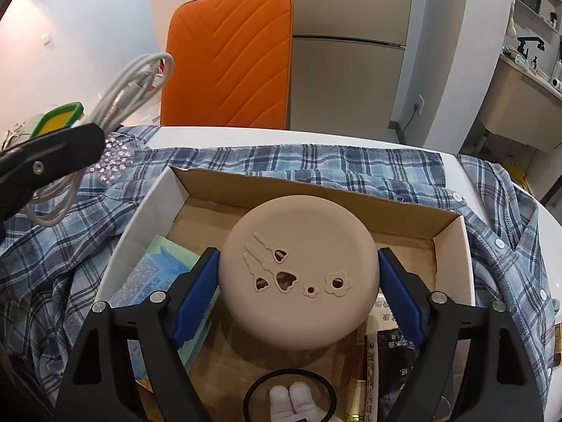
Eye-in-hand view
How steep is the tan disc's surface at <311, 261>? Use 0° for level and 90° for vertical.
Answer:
8 degrees
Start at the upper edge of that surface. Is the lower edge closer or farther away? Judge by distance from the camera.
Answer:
closer
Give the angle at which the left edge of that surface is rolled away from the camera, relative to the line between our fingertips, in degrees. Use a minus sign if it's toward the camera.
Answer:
2
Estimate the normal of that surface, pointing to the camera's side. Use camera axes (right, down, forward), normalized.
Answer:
x=-0.10, y=-0.45, z=-0.89
